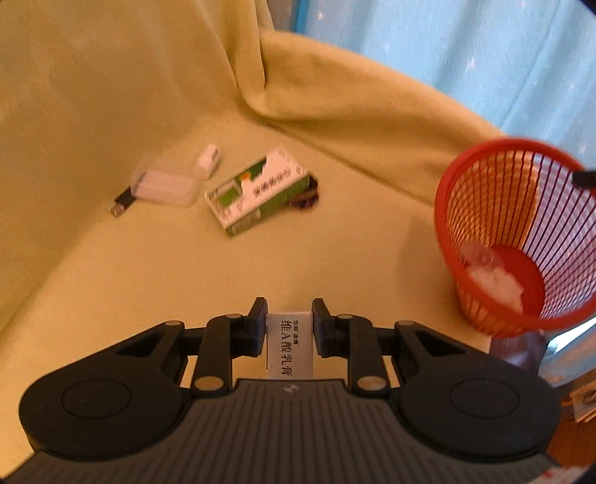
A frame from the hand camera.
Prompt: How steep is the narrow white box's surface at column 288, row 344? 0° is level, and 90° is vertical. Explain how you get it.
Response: Normal (right, down, forward): (-0.03, -0.20, -0.98)
Up: (0.19, -0.55, -0.81)
Result: 26 degrees.

